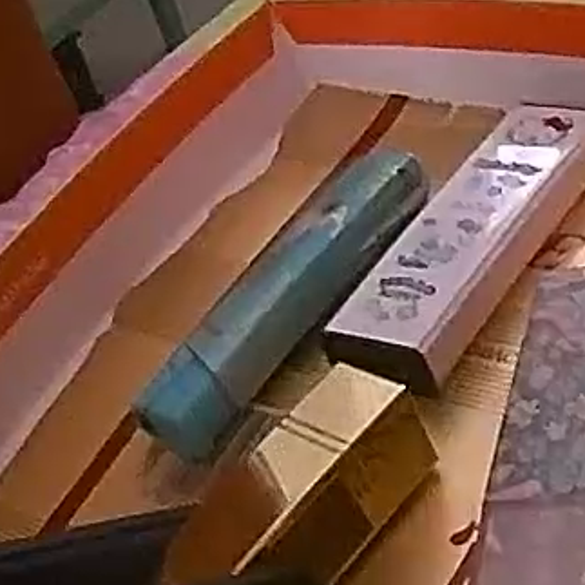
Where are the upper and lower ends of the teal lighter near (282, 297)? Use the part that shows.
(414, 159) and (158, 444)
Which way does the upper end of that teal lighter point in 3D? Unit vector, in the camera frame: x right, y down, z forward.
[0.61, -0.65, 0.44]
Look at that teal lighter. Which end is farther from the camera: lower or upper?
the upper end
